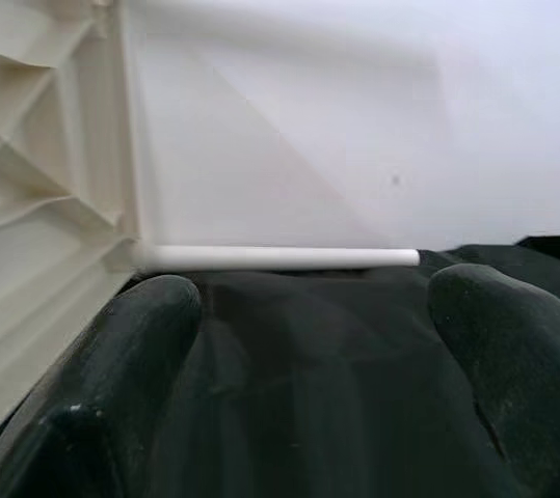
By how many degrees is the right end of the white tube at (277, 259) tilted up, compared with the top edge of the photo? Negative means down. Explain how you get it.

Ends: right (419, 259); left (135, 258)
Result: 0

